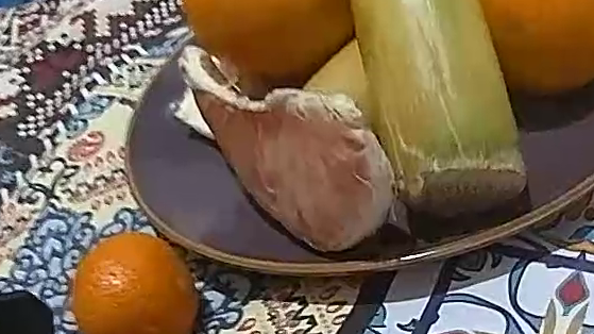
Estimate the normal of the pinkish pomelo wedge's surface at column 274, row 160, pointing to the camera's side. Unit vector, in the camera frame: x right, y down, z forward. x=-0.84, y=0.32, z=-0.44
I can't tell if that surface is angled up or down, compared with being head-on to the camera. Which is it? Down
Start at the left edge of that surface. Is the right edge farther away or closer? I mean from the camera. Closer
